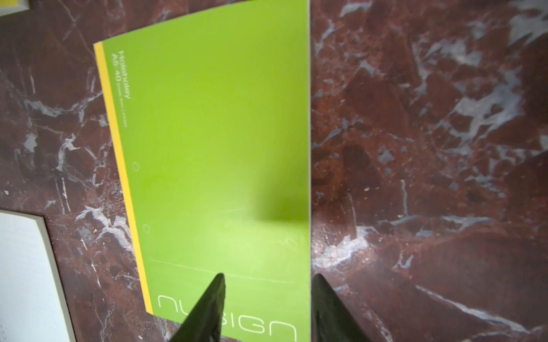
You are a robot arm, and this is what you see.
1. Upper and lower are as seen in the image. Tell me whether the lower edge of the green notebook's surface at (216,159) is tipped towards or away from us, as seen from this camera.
away from us
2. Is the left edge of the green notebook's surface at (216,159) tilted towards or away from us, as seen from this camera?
away from us
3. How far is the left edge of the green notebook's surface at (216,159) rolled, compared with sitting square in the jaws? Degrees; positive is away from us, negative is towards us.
13
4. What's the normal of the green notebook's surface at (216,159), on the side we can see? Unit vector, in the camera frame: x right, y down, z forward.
(-0.21, 0.19, -0.96)
